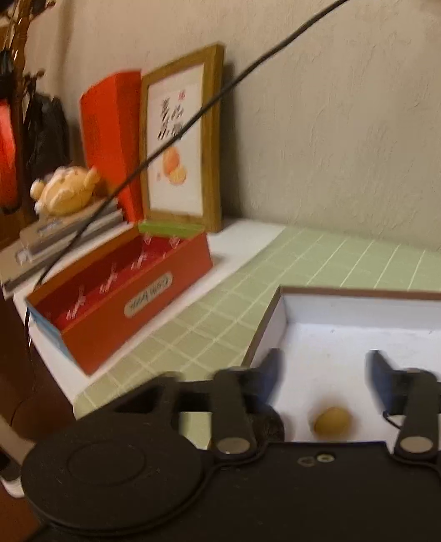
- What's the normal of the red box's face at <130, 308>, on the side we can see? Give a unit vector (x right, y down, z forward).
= [0.77, 0.15, -0.62]
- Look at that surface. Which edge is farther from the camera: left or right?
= right
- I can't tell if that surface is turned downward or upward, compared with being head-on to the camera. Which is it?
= down
